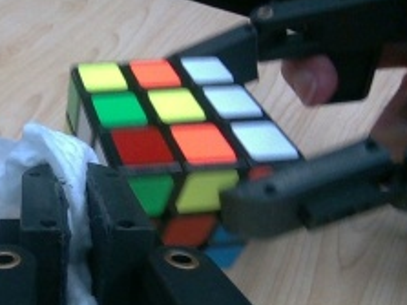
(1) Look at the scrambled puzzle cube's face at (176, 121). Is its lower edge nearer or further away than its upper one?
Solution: Nearer
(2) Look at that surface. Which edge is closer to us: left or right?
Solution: Left
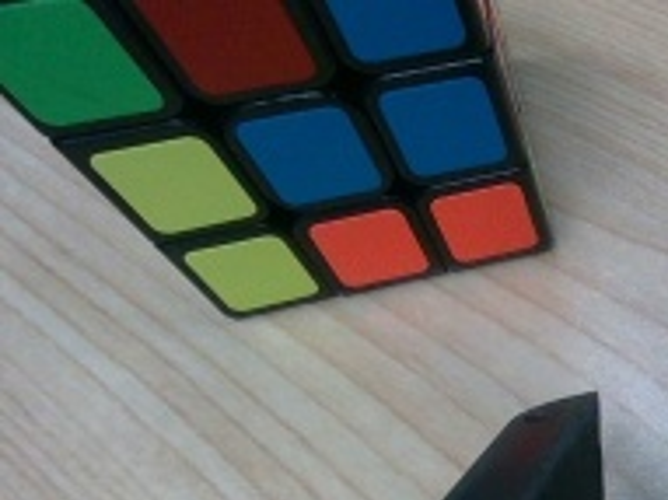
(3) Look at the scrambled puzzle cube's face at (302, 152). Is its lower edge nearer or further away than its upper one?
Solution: Further away
